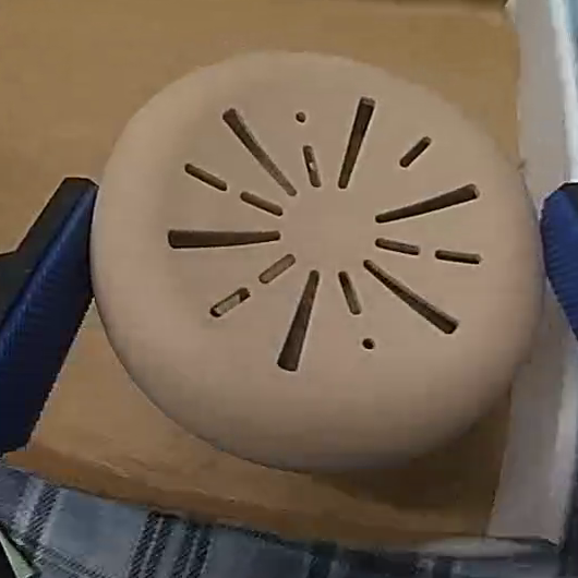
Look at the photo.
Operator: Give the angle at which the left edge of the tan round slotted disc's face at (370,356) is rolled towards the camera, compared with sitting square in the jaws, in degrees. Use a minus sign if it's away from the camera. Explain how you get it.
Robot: Normal (right, down, forward): x=0.11, y=-0.33, z=-0.94
Line between the fingertips: x=1.00, y=0.01, z=-0.04
Result: 8
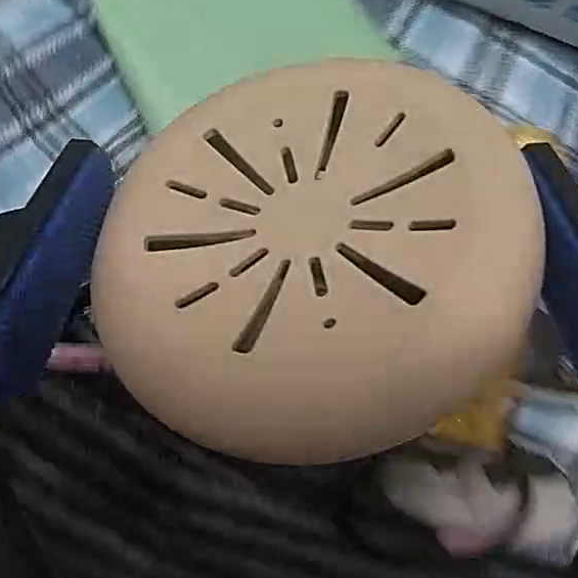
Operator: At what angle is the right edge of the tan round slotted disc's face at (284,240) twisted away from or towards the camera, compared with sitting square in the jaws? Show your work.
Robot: Normal (right, down, forward): x=-0.13, y=-0.38, z=-0.92
Line between the fingertips: x=1.00, y=0.01, z=-0.02
Result: Towards the camera by 7 degrees
